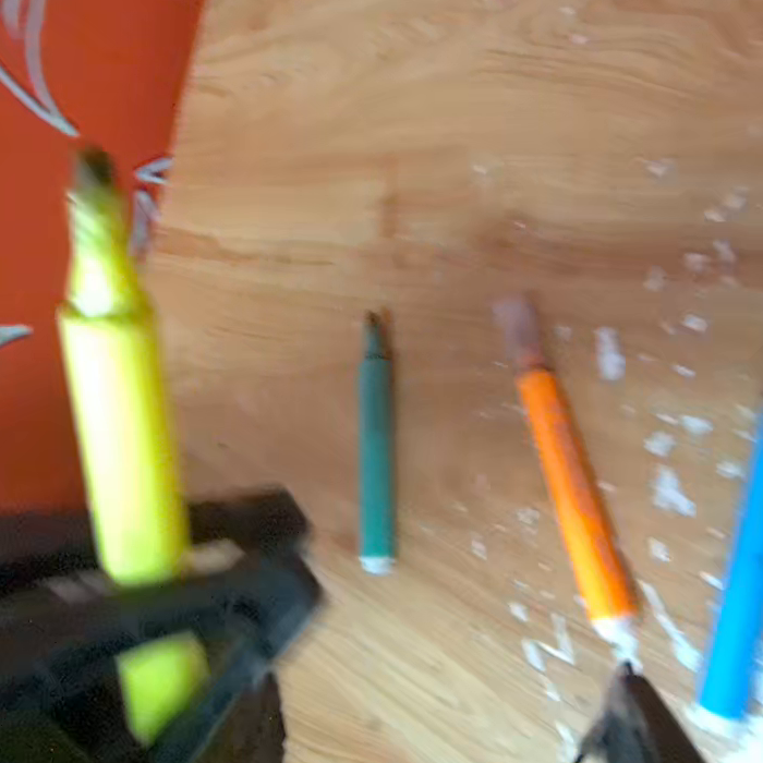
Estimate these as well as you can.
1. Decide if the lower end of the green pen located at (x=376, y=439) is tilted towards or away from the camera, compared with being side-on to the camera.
towards the camera
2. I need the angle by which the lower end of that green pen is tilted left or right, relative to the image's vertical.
right by 1°
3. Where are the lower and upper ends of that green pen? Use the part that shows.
(x=378, y=574) and (x=375, y=312)
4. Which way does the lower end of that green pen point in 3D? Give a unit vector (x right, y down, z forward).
(0.02, 0.97, -0.24)
